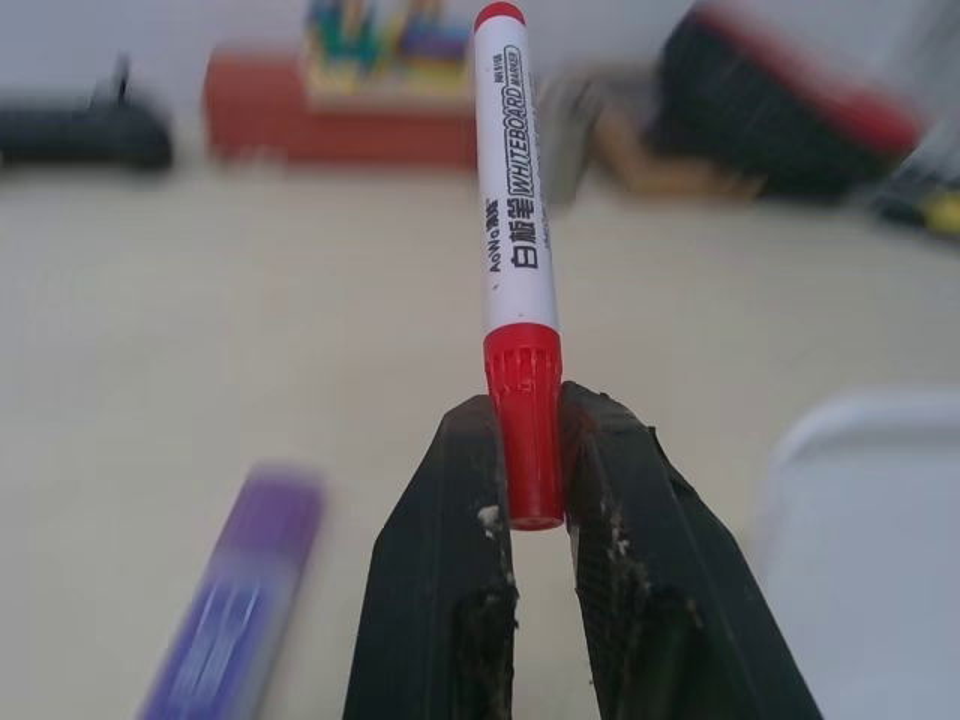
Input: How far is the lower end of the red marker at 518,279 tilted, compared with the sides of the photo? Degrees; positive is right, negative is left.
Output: 4
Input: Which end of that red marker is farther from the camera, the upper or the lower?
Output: Upper
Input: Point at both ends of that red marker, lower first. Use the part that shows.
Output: 536,529 and 498,2
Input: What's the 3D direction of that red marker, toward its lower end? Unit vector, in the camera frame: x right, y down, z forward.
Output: (0.03, 0.87, -0.49)
